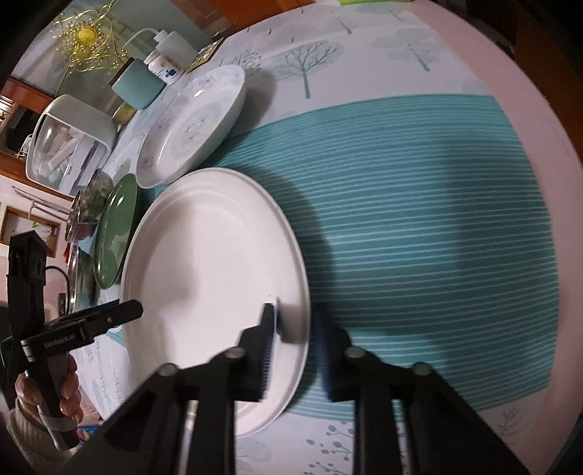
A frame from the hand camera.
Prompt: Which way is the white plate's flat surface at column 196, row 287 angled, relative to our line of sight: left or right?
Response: left

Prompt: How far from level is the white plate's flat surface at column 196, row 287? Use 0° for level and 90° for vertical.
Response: 2 deg

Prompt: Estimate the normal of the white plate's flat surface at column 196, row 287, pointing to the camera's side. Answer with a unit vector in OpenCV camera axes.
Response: [-0.42, -0.20, -0.89]

